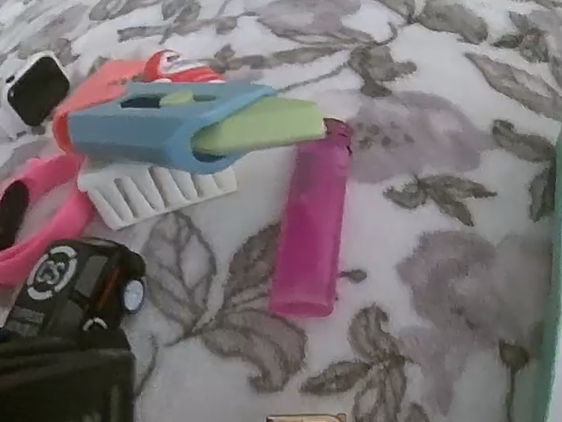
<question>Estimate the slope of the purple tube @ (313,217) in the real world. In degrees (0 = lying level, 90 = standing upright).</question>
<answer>1°</answer>
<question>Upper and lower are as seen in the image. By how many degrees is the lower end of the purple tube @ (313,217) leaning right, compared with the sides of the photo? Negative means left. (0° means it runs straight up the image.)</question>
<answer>-9</answer>
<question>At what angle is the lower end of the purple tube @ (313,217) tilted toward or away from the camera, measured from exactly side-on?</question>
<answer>Toward the camera by 37°</answer>
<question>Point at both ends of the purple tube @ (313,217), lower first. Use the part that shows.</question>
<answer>(297,318) and (330,118)</answer>
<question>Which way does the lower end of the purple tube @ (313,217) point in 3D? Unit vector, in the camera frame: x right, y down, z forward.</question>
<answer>(-0.16, 0.80, -0.57)</answer>
